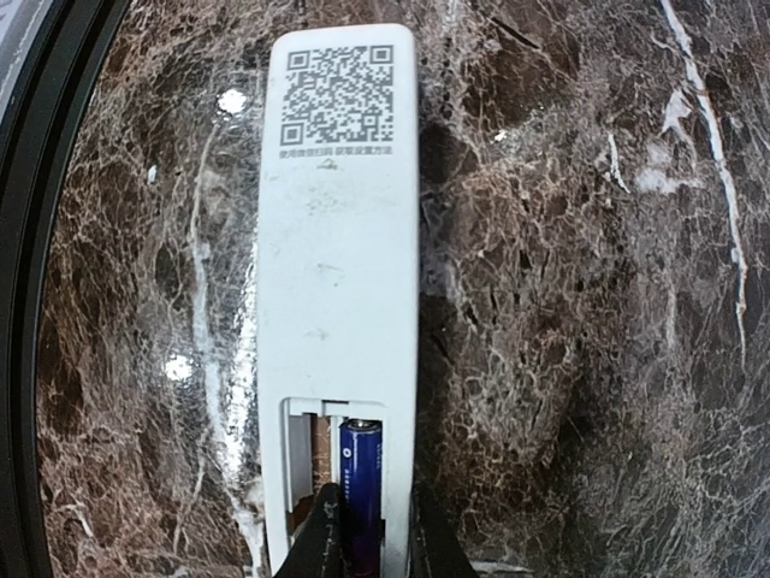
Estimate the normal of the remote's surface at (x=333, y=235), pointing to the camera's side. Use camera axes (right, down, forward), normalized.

x=-0.06, y=0.01, z=-1.00

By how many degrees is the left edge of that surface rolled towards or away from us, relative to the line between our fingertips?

5 deg away

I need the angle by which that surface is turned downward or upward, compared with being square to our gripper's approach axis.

25 deg up

